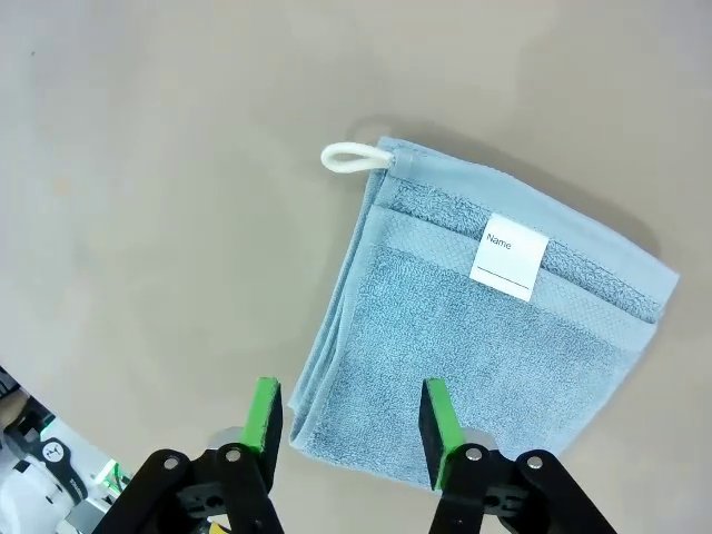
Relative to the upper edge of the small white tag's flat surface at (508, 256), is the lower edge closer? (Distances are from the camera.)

nope

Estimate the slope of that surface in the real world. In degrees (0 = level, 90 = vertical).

3 deg

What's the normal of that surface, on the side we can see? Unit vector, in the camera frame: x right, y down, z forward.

x=-0.22, y=0.31, z=-0.93

